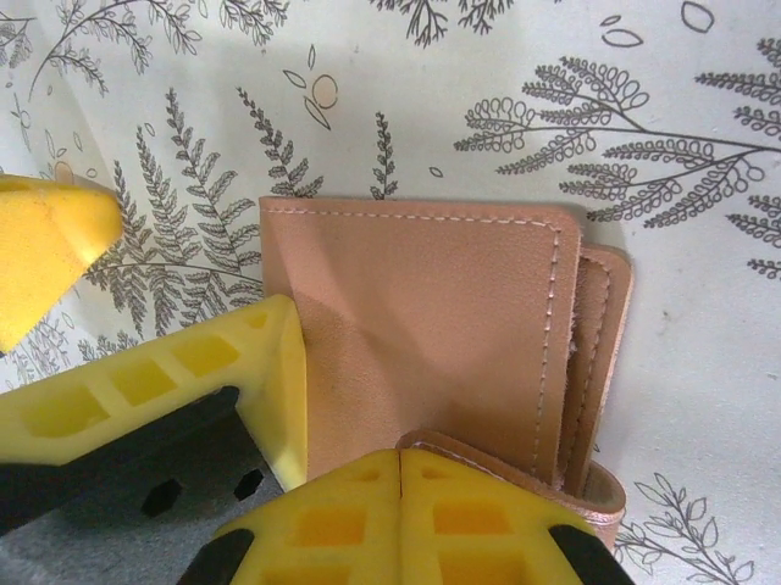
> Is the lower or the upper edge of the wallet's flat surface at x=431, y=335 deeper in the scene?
the lower edge
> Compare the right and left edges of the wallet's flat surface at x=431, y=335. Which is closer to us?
the right edge
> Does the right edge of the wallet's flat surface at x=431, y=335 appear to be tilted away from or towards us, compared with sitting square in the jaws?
towards
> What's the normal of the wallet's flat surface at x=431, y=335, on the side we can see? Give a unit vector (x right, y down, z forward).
[-0.48, 0.18, -0.86]
